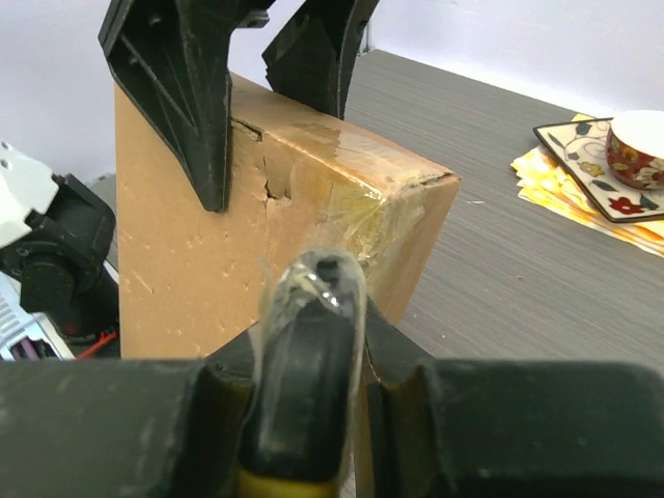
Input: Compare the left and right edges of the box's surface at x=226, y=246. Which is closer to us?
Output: the right edge
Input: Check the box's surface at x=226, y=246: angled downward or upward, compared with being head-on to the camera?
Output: downward
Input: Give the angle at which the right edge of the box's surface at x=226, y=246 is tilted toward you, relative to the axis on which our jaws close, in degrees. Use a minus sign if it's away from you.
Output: 38
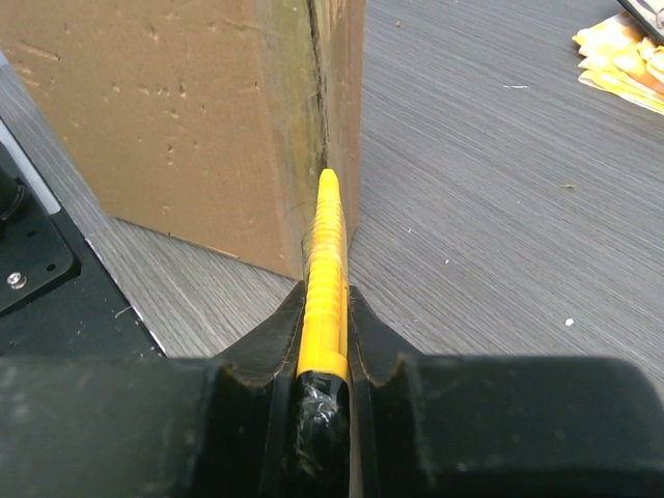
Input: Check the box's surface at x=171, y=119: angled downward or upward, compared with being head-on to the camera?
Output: downward
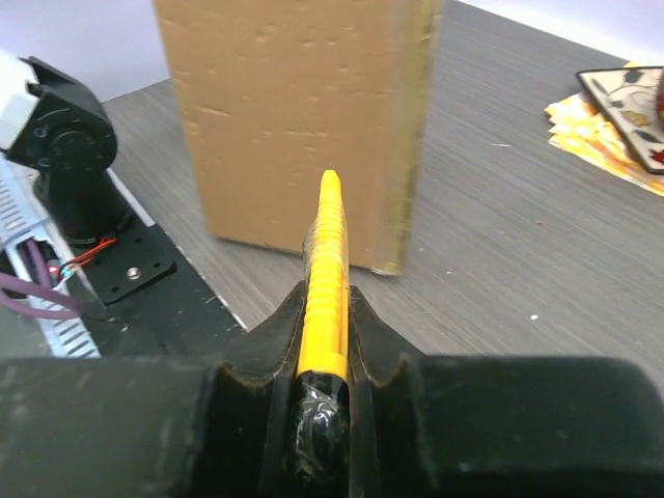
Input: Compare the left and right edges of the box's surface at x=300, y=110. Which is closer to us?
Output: the right edge
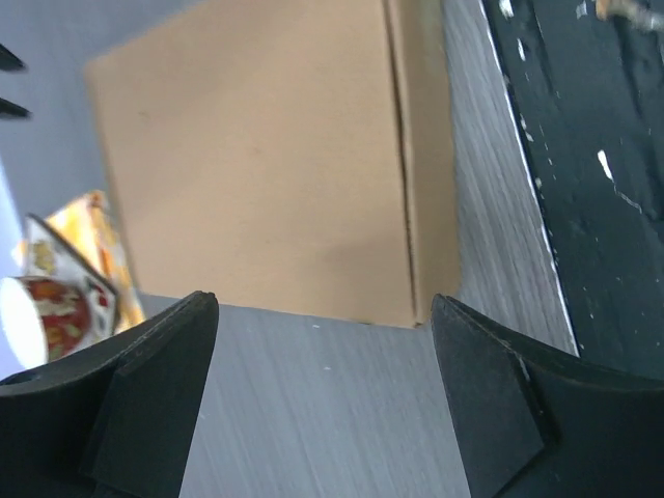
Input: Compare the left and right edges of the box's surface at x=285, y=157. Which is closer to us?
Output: the right edge
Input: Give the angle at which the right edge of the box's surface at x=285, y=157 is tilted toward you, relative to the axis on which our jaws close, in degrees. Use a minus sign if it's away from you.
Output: 35
